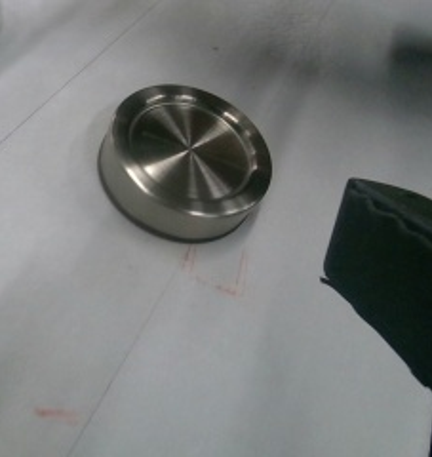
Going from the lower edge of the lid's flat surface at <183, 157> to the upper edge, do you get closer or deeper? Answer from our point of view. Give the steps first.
Normal (right, down, forward): x=0.42, y=-0.47, z=-0.78
Result: deeper
